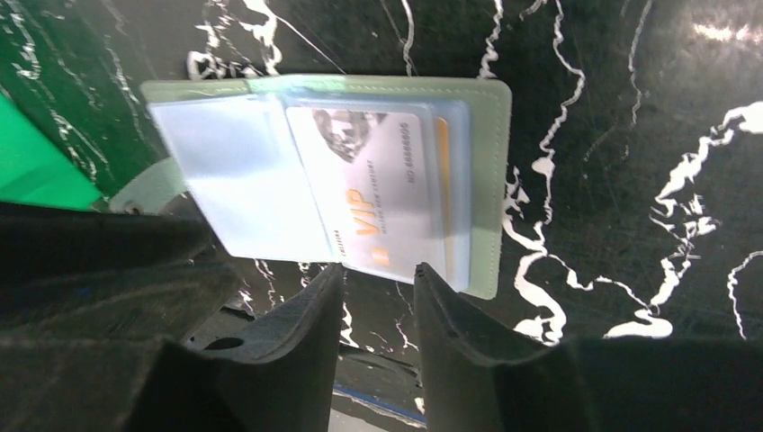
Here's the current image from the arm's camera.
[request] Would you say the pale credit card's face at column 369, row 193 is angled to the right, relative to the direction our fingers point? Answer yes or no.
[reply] no
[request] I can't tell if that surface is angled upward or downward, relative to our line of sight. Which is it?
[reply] downward
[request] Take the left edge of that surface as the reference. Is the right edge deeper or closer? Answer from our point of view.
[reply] closer
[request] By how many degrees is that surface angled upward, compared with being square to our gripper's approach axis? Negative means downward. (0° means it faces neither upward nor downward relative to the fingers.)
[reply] 5
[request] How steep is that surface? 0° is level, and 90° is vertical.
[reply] 1°
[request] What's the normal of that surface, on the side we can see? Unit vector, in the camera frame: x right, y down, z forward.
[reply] [-0.38, 0.65, -0.66]
